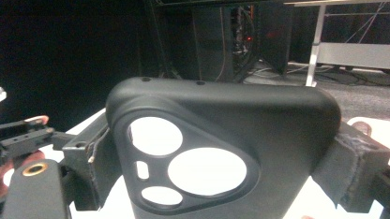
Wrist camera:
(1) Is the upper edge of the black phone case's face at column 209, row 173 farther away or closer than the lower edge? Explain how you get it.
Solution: Normal (right, down, forward): (-0.03, 0.47, -0.88)
Result: Closer.
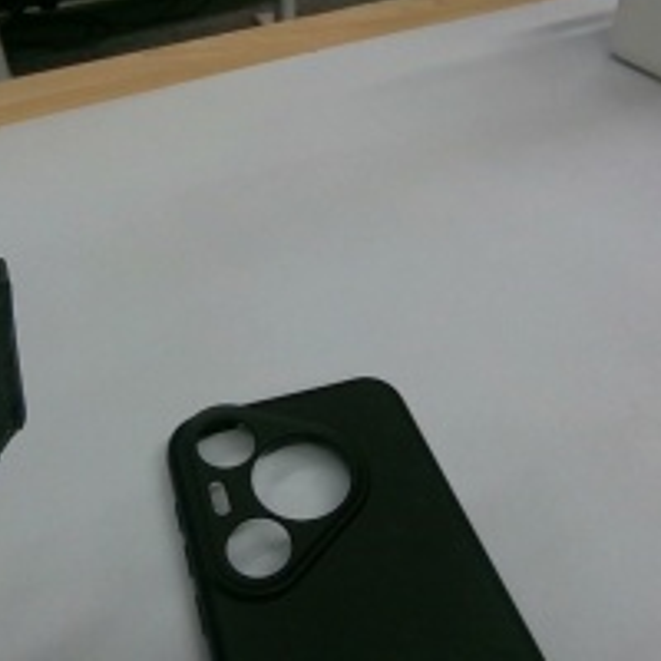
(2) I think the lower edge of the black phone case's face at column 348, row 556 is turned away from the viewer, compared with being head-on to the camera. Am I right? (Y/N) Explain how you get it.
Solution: Normal (right, down, forward): (0.05, -0.70, -0.71)
Result: N
